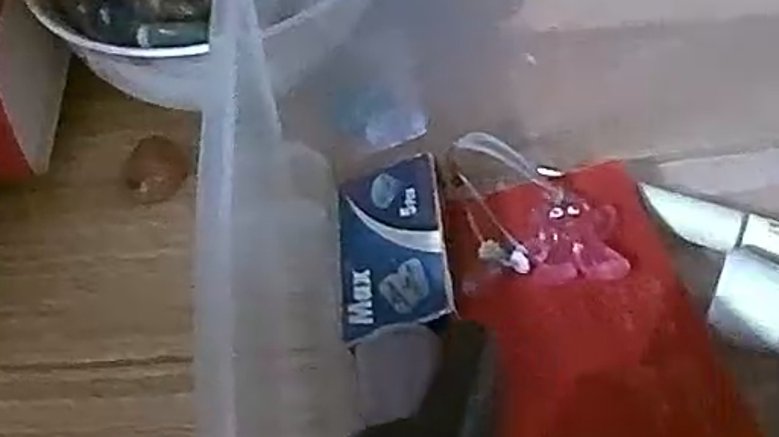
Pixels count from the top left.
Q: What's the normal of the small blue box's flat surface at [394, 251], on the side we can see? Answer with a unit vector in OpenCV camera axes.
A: (-0.44, -0.53, -0.72)
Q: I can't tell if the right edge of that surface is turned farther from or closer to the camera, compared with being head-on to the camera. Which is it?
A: closer to the camera
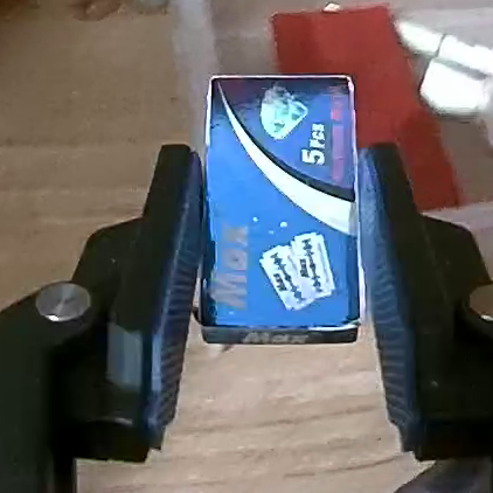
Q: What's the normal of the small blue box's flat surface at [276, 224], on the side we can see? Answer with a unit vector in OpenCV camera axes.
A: (-0.12, -0.27, -0.96)
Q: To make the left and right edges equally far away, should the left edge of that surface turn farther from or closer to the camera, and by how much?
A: turn it closer to the camera by 5 degrees
